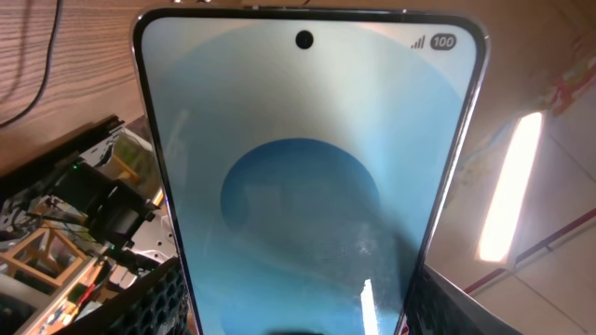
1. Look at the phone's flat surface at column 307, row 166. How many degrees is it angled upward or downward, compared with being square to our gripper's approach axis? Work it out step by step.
Normal (right, down, forward): [-0.03, 0.40, -0.92]
Fingers: [0.01, -0.44, 0.90]
Result: Up by 2 degrees
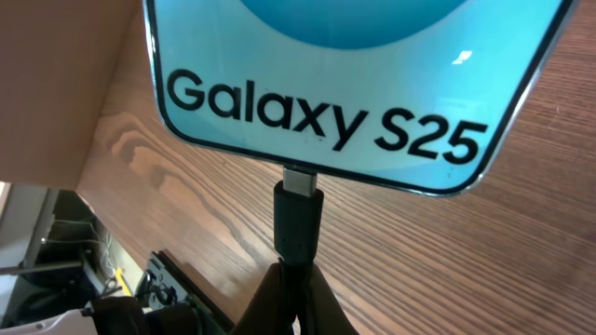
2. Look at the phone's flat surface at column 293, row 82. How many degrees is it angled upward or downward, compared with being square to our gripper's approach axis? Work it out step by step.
Normal (right, down, forward): [-0.21, 0.43, -0.88]
Fingers: [0.00, -0.42, 0.91]
Result: Down by 1 degree
